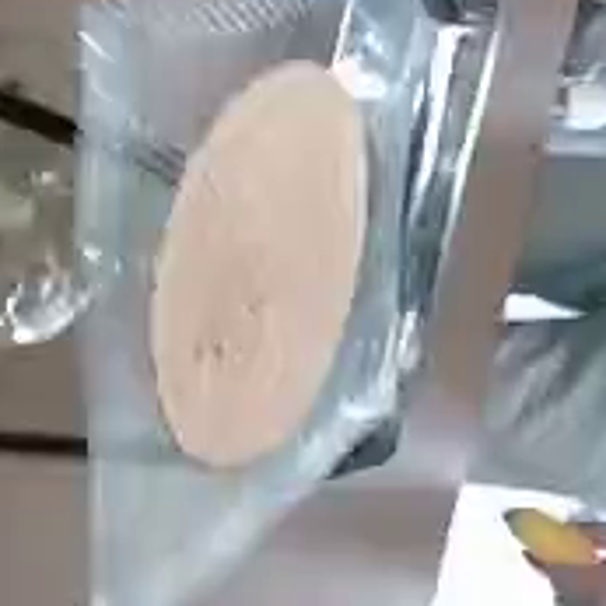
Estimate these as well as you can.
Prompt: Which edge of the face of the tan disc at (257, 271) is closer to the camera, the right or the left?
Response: left

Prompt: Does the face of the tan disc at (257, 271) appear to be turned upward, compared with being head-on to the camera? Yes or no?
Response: no

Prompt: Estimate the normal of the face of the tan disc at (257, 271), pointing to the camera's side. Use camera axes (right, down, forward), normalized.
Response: (0.87, 0.21, -0.45)

